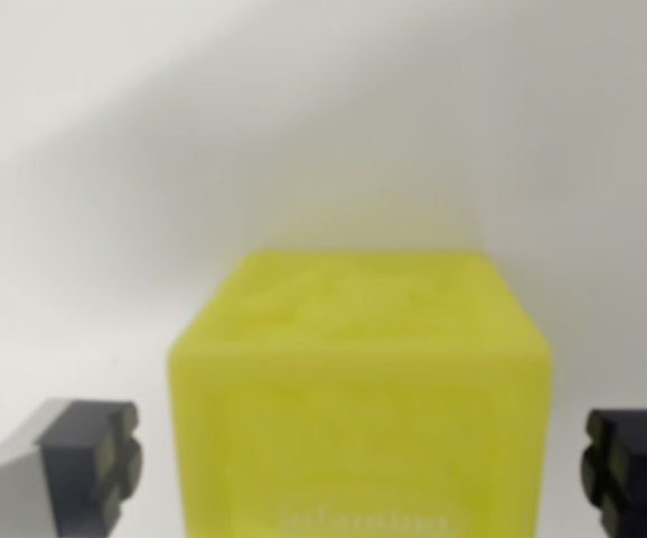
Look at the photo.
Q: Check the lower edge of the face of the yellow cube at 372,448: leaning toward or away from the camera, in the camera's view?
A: away from the camera
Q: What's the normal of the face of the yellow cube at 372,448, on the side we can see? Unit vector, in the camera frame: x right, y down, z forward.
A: (-0.05, 0.22, -0.97)
